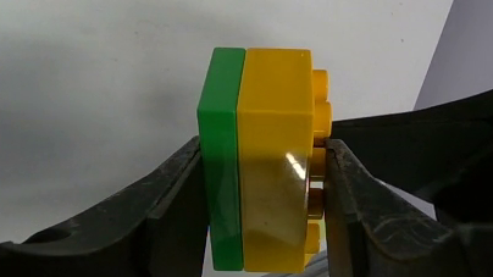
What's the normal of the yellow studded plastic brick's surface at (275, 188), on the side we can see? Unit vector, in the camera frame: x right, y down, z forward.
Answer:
(-0.07, 0.60, -0.80)
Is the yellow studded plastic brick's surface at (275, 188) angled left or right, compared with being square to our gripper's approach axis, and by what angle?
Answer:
right by 1 deg
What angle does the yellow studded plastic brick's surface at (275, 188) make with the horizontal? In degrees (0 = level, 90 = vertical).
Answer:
51 deg
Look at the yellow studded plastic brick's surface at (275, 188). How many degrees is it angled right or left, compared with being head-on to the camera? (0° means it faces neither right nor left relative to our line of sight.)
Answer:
left by 1 deg
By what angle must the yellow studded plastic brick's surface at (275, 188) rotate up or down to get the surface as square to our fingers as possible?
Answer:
turn it down by 19 deg
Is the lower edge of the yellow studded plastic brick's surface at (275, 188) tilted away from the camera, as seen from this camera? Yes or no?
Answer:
yes
